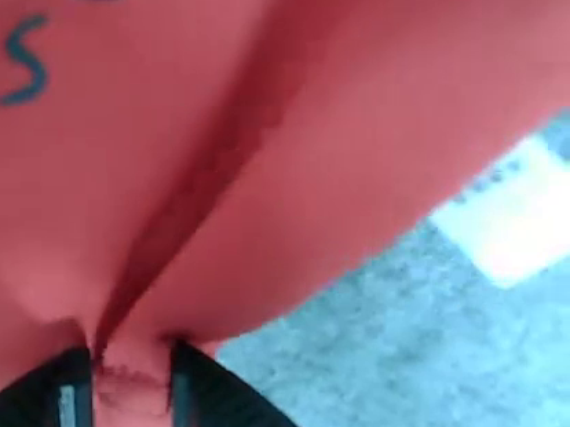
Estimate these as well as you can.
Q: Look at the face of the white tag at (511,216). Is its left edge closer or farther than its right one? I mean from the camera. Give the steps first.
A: Normal (right, down, forward): x=0.28, y=0.49, z=-0.83
Result: Closer
